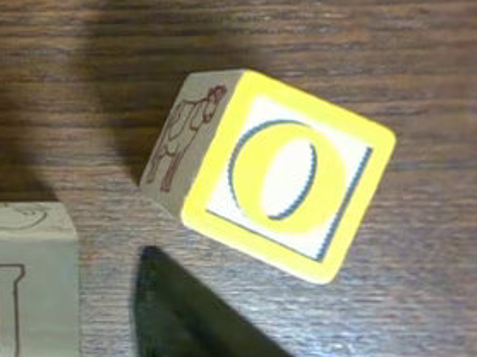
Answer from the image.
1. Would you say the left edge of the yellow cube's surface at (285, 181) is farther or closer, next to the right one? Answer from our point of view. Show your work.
Normal (right, down, forward): x=0.36, y=0.17, z=-0.92
Result: closer
